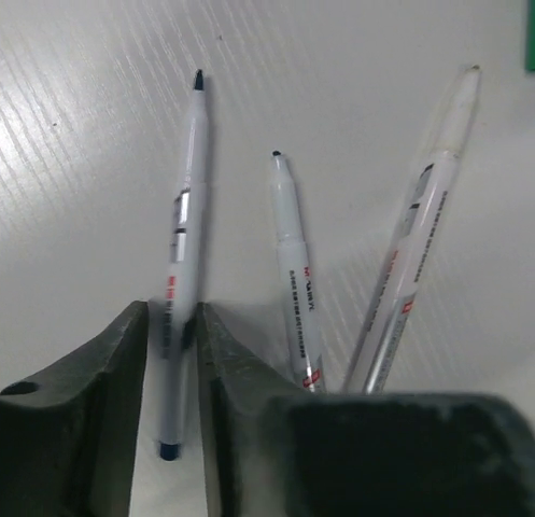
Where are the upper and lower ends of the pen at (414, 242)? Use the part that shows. (476, 66) and (358, 396)
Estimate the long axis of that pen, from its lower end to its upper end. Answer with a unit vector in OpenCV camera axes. (0.29, -0.95, -0.09)
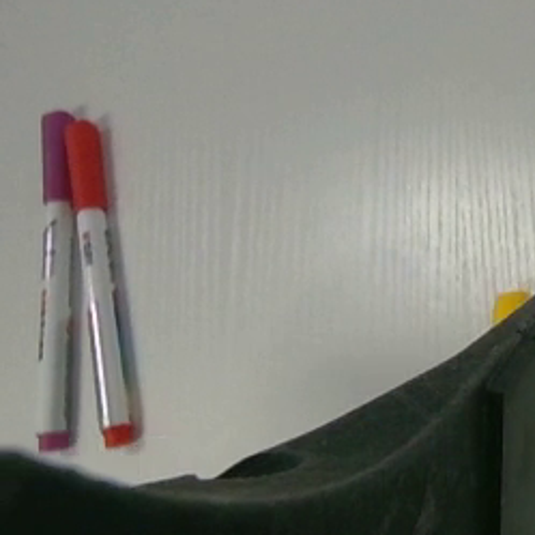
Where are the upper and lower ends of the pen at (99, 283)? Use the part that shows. (81, 121) and (117, 447)
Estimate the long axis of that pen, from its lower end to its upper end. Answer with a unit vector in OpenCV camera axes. (-0.16, -0.93, 0.34)
